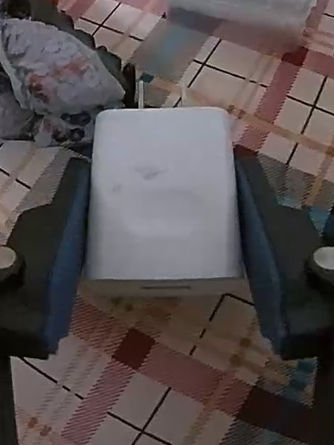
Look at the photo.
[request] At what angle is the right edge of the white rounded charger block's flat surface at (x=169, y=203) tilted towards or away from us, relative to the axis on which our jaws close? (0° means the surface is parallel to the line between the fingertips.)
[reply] 4° towards
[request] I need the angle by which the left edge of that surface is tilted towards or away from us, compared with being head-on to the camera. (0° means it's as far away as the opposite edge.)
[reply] 3° away
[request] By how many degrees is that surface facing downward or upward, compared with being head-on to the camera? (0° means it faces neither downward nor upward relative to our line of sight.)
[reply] 22° up
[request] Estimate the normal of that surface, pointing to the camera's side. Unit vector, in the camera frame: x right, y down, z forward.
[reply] [-0.05, -0.33, -0.94]
